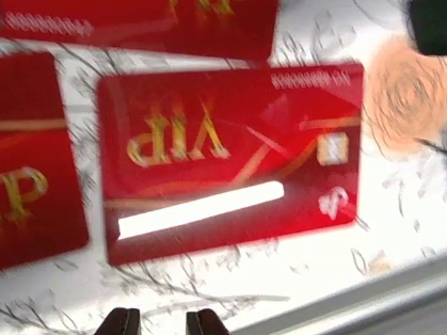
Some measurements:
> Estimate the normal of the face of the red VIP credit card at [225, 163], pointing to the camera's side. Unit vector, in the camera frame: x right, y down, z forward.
(0.44, 0.19, -0.88)
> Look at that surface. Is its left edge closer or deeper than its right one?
Closer.
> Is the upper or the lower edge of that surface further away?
Lower.
